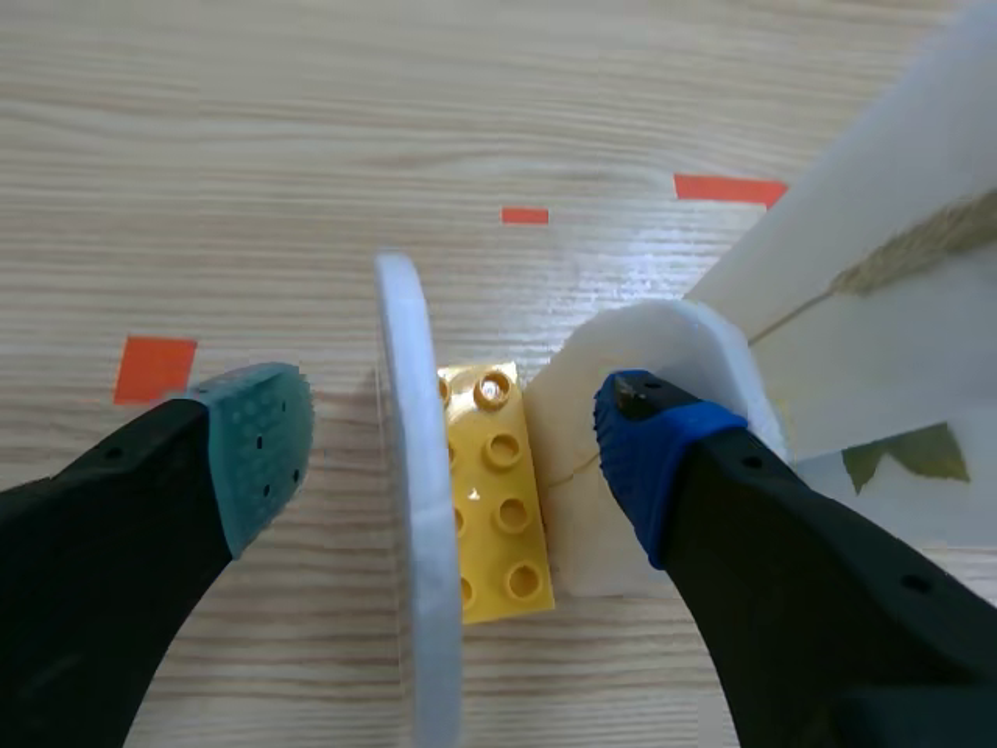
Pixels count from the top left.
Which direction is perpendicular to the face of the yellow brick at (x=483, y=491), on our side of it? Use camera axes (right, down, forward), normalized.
[0.20, -0.30, -0.93]
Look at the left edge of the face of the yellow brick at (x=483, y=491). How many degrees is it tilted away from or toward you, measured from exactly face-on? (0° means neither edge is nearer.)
Toward by 10 degrees
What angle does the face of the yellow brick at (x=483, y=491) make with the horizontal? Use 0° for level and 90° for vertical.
4 degrees
